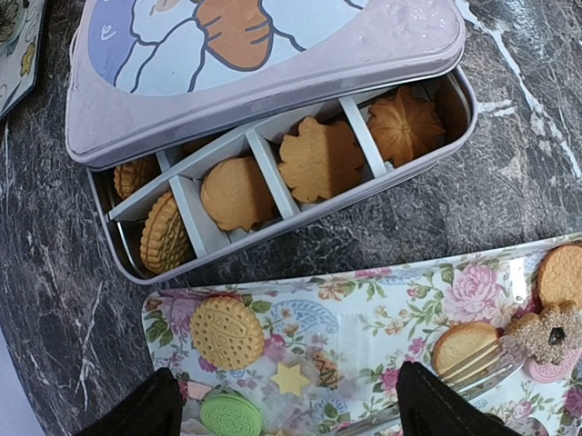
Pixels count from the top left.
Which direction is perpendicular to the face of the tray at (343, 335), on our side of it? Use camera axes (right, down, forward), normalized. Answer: (-0.25, 0.00, -0.97)
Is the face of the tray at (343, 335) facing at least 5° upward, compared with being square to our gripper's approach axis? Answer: Yes
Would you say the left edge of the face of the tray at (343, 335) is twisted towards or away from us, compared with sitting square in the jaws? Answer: Away
